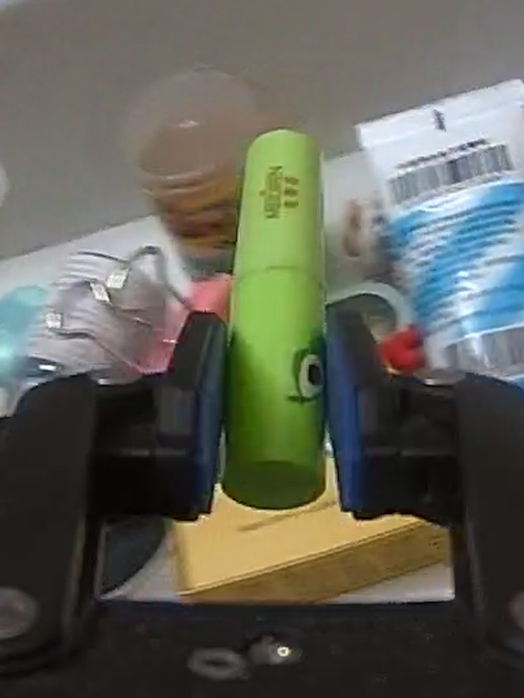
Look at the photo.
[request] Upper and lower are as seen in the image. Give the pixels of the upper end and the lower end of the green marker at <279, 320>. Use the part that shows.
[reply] <286, 129> and <272, 510>
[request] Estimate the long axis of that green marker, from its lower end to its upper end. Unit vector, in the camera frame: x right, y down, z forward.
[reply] x=0.04, y=-0.75, z=0.66
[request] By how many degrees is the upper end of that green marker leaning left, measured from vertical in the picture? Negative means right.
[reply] -2
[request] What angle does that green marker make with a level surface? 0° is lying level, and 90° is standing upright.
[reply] 11°
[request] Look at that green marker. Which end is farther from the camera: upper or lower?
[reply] upper
